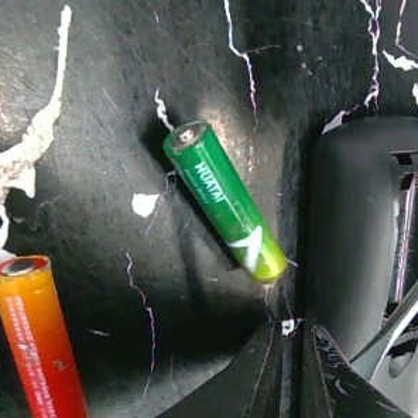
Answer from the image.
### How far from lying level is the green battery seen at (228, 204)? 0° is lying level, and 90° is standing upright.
1 degree

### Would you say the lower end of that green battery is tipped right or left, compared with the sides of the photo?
right

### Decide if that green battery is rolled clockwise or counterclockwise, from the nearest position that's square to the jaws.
counterclockwise

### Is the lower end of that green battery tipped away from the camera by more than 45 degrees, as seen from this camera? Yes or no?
no

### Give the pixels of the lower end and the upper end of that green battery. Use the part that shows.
(275, 279) and (178, 126)

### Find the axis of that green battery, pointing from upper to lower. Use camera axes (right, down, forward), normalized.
x=0.48, y=0.73, z=0.48

